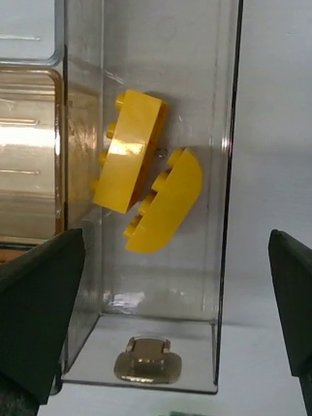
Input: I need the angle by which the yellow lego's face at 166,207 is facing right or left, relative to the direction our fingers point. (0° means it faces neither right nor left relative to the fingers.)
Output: left by 6°
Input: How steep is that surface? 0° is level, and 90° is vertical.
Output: 2°
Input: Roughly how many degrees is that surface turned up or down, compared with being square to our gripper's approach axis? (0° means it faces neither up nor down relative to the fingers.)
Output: up by 41°
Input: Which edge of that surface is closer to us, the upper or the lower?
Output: upper
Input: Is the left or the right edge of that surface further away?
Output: left
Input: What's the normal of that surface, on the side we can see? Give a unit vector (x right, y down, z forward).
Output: [-0.17, 0.20, -0.97]
